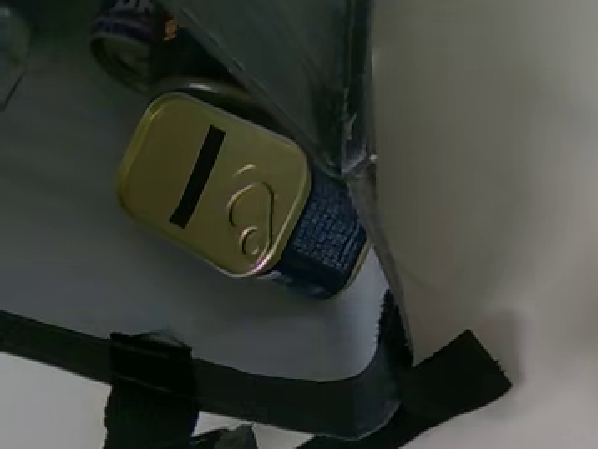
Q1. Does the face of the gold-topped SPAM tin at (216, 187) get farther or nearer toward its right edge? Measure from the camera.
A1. Nearer.

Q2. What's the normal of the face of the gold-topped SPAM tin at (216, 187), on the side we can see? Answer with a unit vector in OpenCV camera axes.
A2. x=-0.63, y=-0.32, z=-0.71

